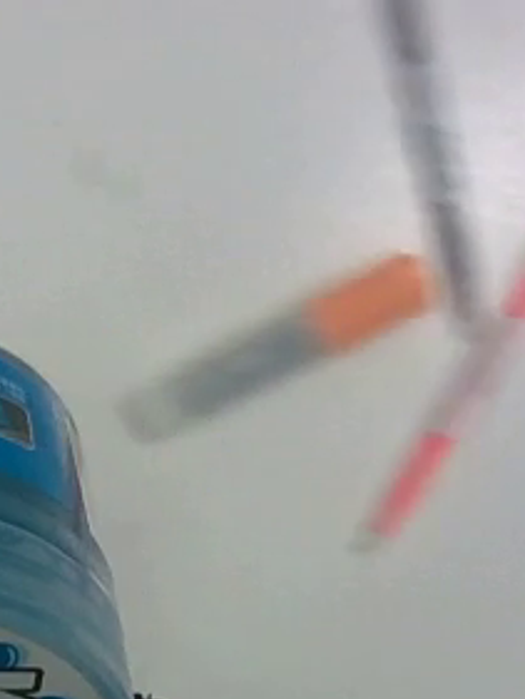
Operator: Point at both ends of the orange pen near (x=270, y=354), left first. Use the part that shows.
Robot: (x=127, y=425) and (x=430, y=275)
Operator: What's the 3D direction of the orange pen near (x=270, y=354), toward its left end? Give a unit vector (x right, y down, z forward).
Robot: x=-0.90, y=0.43, z=0.03
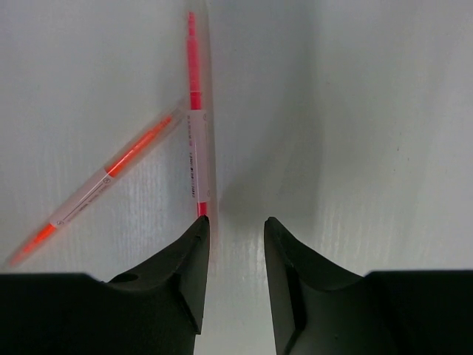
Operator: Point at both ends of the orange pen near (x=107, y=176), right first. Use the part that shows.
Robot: (x=185, y=105) and (x=9, y=263)
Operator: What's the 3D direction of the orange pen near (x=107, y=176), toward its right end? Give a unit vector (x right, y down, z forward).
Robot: x=0.77, y=-0.60, z=-0.21
